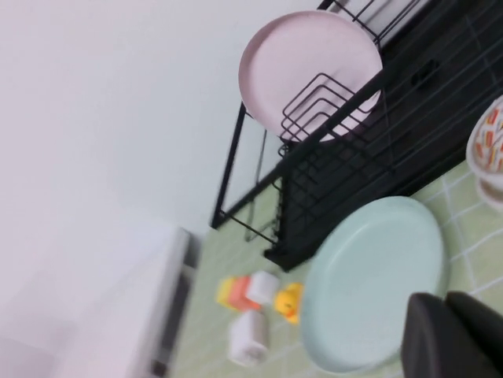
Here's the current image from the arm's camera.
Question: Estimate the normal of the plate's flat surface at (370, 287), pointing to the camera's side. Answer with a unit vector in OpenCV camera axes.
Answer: x=-0.79, y=-0.47, z=-0.39

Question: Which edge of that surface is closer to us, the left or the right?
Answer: right

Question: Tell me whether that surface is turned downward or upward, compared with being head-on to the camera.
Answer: up

